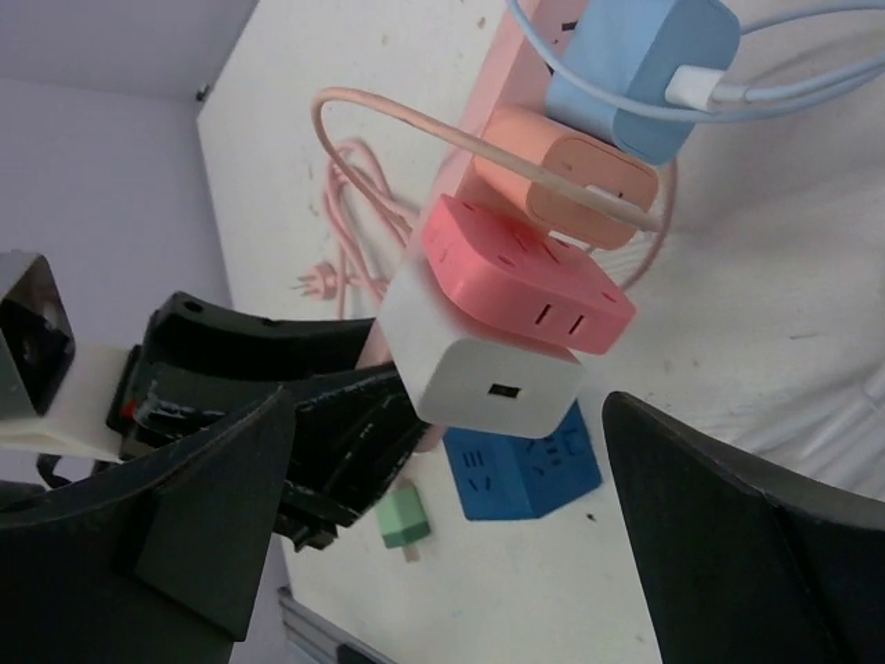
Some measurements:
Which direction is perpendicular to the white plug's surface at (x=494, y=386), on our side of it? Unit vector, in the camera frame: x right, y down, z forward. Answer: x=0.24, y=0.54, z=-0.80
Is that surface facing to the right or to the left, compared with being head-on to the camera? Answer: To the right
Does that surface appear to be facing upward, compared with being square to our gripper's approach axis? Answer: Yes
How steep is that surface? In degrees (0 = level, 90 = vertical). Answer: 68°
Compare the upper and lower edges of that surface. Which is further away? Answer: The lower edge
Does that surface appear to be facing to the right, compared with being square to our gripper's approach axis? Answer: Yes
